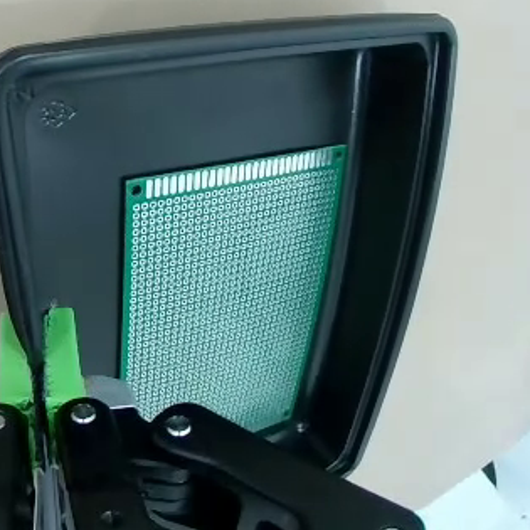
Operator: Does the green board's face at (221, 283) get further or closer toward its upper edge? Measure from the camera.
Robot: Closer
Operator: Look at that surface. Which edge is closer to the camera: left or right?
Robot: Left
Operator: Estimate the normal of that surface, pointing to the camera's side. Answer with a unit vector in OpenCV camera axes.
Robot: [0.53, 0.48, -0.71]
